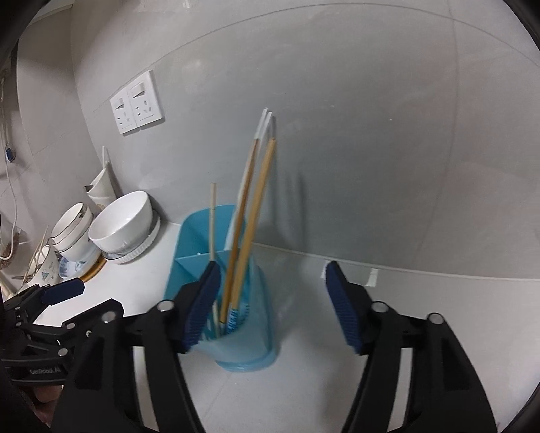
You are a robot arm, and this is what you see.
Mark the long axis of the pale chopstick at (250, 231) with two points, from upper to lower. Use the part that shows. (273, 138) and (229, 324)
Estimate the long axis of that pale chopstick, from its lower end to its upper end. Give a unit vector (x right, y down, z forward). (0.24, -0.97, -0.04)
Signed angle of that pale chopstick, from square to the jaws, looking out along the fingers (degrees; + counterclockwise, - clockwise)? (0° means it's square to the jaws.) -14
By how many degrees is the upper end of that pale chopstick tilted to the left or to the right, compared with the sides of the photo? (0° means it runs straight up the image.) To the right by 13 deg
